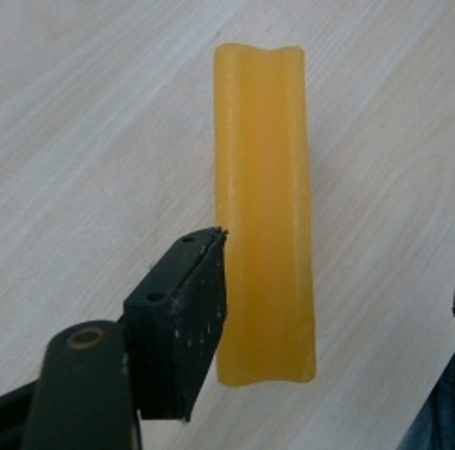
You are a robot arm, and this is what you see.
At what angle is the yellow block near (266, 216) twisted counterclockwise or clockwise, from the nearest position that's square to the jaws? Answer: 4 degrees CCW
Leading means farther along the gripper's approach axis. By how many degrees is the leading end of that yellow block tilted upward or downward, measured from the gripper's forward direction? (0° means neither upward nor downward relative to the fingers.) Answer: 72 degrees up
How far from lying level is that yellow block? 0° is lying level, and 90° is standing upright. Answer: 8 degrees
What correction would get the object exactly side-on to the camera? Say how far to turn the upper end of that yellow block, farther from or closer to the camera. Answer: turn it 2 degrees closer to the camera
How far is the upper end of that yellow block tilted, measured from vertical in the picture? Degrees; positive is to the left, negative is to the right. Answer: 4
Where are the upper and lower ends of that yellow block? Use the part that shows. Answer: (256, 46) and (277, 383)
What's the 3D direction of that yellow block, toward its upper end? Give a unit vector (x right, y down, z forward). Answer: (-0.06, -1.00, 0.02)
